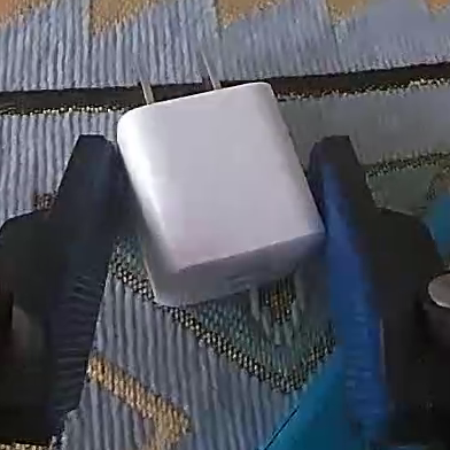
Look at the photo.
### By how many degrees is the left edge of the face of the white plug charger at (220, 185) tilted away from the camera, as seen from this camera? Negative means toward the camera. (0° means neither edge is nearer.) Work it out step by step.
Normal (right, down, forward): x=0.10, y=-0.23, z=-0.97
Result: -6

